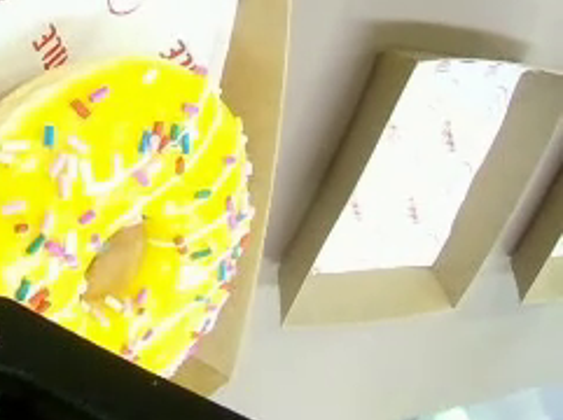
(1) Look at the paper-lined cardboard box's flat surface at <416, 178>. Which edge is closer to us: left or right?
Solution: Left.
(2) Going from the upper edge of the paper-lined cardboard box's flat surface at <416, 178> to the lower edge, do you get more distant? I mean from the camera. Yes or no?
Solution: Yes.
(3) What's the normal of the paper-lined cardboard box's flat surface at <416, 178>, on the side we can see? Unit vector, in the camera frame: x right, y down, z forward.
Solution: [0.47, 0.60, -0.64]
